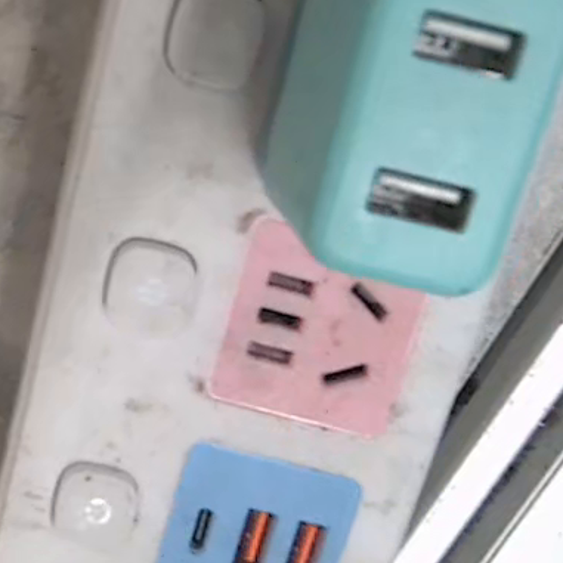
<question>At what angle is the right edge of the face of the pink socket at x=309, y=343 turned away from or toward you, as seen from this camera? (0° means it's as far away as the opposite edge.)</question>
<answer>away from me by 10 degrees</answer>
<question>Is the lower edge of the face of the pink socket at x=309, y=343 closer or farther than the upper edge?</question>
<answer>farther</answer>
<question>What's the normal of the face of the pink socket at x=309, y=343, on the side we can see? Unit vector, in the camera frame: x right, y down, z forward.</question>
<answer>(0.14, 0.33, -0.93)</answer>
